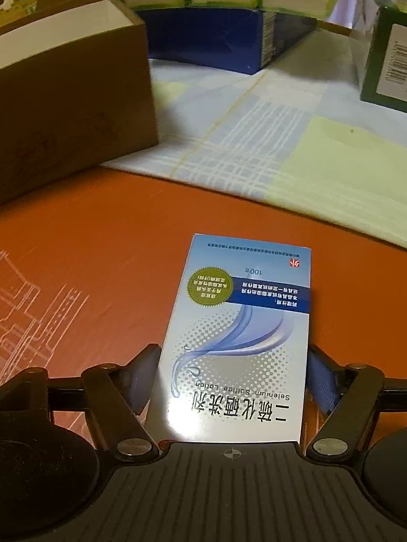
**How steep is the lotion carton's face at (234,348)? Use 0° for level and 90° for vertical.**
3°

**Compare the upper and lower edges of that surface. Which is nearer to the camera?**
lower

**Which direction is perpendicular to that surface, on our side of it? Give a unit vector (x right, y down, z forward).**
[-0.10, -0.55, -0.83]

